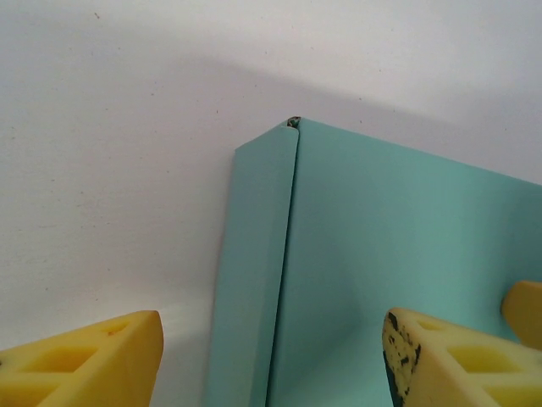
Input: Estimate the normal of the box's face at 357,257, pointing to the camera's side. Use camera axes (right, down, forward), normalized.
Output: [0.43, -0.02, -0.90]
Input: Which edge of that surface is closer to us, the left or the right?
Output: Left
